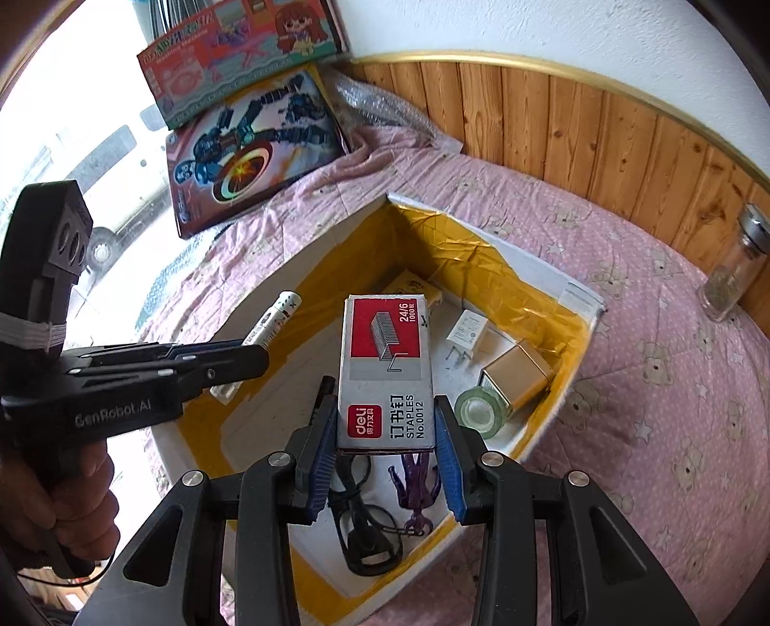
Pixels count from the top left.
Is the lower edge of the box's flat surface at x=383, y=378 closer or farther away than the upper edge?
Closer.
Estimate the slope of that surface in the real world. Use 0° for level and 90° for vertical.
11 degrees.
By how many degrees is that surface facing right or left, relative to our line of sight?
Left by 1 degree.
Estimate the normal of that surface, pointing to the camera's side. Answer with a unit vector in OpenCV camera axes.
x=-0.01, y=-0.52, z=-0.85
